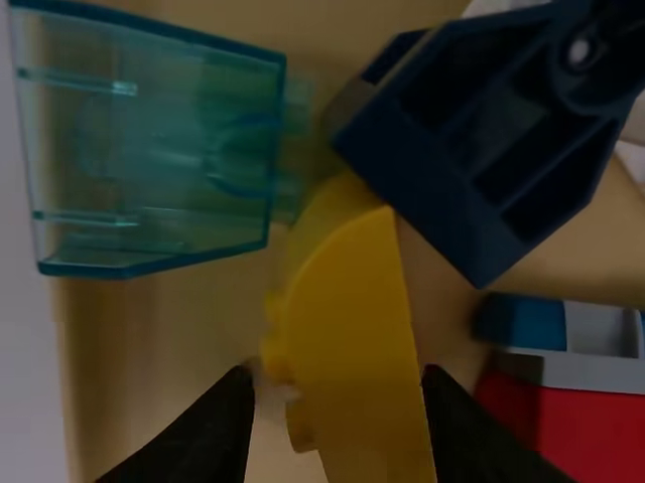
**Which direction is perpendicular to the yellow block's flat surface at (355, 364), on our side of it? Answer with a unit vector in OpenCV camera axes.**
(0.03, 0.34, -0.94)

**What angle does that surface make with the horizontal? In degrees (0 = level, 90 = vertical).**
4 degrees

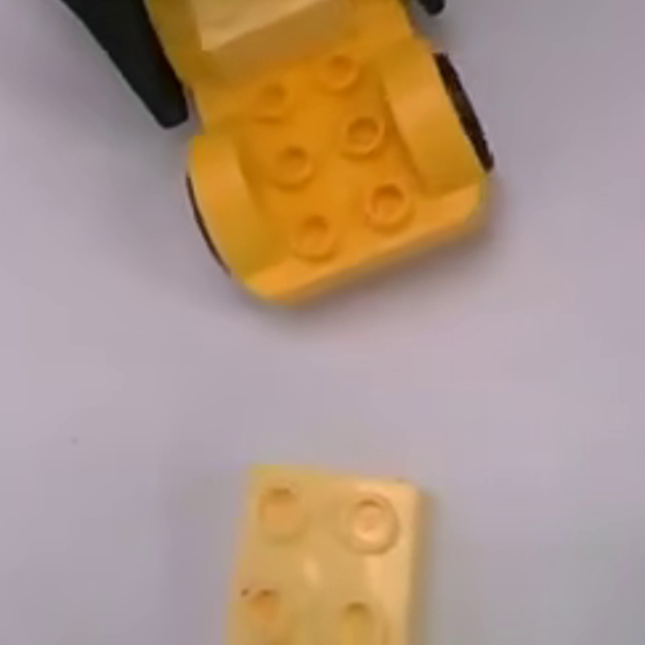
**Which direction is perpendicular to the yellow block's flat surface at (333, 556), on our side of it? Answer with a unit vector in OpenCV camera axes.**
(-0.20, -0.16, -0.97)

